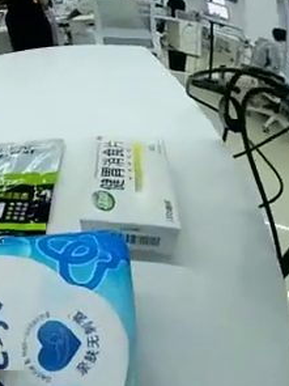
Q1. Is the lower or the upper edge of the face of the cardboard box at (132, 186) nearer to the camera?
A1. Lower

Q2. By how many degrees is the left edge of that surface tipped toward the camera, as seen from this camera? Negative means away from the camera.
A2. 8

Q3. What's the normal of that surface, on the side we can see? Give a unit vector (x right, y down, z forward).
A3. x=0.12, y=-0.77, z=-0.63

